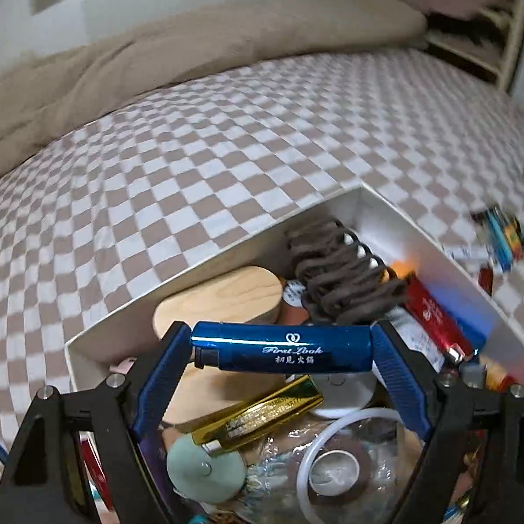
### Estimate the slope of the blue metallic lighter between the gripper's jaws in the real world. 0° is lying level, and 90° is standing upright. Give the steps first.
Ends: right (x=372, y=349); left (x=190, y=344)
Axis, left to right (right, down, forward): [0.99, 0.02, -0.11]
Up: [-0.07, -0.53, -0.85]
Result: 1°

